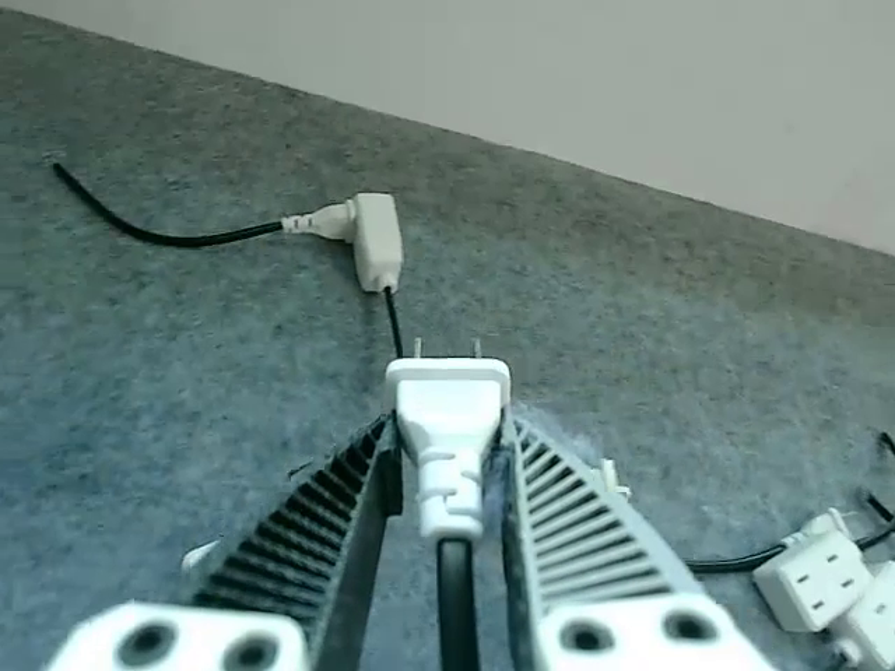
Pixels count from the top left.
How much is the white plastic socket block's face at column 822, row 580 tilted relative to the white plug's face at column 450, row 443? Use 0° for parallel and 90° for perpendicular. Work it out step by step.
Normal (right, down, forward): x=0.30, y=-0.54, z=-0.79
Other normal: x=-0.03, y=-0.63, z=-0.77
Result: 20°
